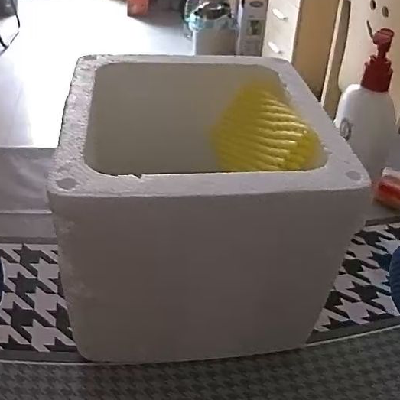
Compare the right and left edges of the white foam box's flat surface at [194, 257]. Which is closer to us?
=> Left.
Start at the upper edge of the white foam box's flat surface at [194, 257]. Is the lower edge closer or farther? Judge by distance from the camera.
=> Farther.
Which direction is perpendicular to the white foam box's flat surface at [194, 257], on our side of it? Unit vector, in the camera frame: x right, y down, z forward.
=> (0.13, 0.64, -0.75)
